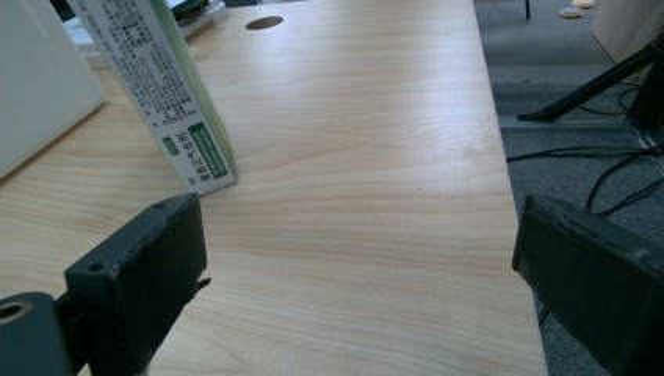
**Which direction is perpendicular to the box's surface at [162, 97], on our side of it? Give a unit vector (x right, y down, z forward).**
x=0.39, y=0.58, z=-0.72

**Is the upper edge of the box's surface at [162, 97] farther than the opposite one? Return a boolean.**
false

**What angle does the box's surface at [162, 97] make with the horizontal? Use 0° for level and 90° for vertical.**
89 degrees

